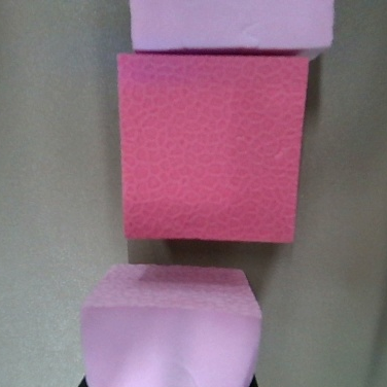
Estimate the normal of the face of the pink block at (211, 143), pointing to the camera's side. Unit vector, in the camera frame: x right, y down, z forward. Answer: x=0.02, y=0.13, z=-0.99
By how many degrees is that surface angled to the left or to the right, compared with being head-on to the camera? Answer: Right by 4°.
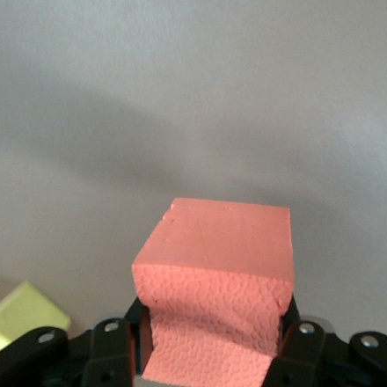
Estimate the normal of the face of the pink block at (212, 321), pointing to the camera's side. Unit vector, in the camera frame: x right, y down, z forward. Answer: x=-0.20, y=0.36, z=-0.91
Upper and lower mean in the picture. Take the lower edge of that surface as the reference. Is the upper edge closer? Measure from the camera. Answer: Yes.
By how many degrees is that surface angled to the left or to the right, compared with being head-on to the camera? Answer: Left by 11°.
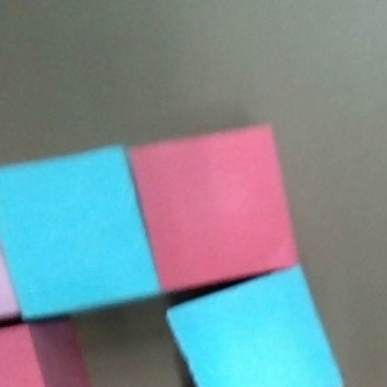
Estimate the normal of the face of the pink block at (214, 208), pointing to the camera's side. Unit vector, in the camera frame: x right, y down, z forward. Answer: x=-0.17, y=-0.10, z=-0.98
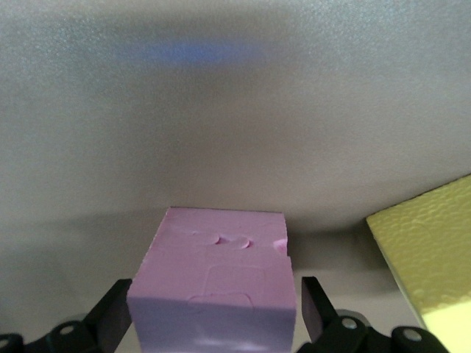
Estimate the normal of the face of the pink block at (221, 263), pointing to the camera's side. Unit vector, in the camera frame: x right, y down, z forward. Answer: x=0.01, y=-0.88, z=-0.47
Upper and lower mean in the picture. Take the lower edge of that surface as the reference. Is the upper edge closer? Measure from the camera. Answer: No.
